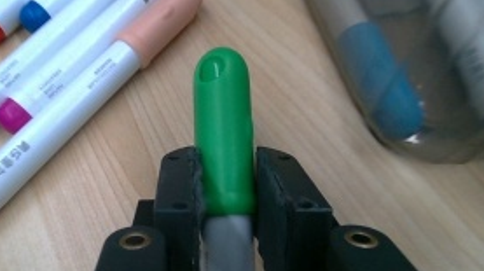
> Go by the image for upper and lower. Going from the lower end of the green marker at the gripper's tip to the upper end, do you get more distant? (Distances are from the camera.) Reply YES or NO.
YES
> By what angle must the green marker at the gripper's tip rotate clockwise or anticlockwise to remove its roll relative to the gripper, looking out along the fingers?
Turn it 3° clockwise.
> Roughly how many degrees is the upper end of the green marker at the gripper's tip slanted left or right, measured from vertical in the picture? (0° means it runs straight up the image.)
4° left.
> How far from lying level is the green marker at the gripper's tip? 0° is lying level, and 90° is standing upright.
9°.
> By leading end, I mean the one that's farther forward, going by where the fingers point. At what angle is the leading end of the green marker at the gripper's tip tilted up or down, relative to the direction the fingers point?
55° up.
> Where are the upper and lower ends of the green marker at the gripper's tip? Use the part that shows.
x=218, y=47 and x=229, y=217
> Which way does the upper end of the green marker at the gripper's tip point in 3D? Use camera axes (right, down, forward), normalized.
[-0.08, -0.94, 0.34]
